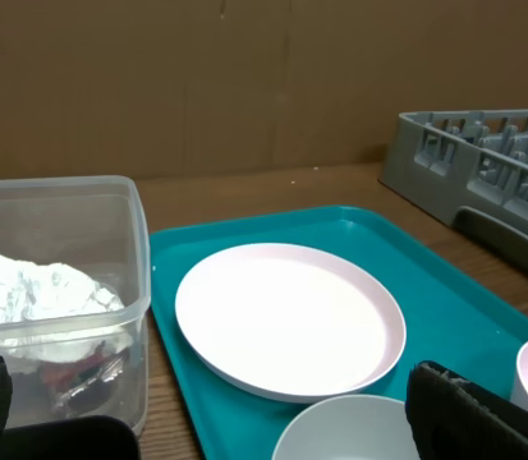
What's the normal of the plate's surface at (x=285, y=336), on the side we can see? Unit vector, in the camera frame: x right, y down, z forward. (0.11, -0.85, -0.51)
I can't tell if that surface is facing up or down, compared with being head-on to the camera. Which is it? Up
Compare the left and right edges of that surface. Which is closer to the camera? Left
